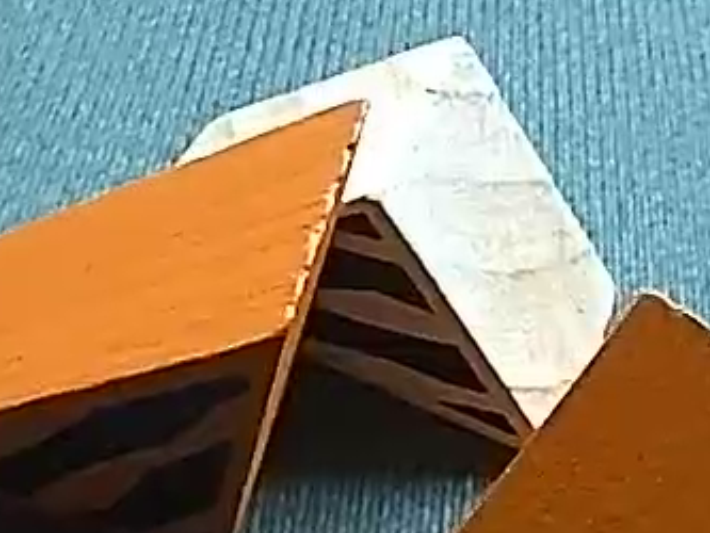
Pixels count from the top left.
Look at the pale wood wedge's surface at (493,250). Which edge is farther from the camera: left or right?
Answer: The right edge
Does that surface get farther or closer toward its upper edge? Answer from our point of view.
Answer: Farther
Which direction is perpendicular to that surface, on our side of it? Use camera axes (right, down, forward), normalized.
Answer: x=0.77, y=-0.19, z=-0.61
